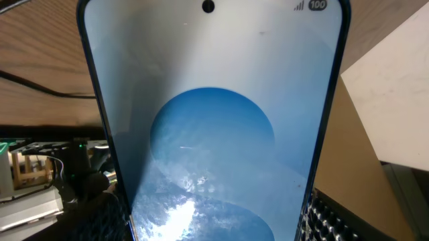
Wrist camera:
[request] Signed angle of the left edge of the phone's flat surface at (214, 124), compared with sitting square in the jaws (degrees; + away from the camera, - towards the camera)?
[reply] 3
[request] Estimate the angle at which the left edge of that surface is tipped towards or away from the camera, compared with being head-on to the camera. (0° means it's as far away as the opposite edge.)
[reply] 4° away
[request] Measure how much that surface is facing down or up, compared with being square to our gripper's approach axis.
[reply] 3° up
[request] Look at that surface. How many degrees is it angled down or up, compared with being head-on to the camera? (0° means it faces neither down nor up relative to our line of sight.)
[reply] 24° down
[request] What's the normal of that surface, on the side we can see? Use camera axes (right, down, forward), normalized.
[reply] [-0.06, 0.39, -0.92]
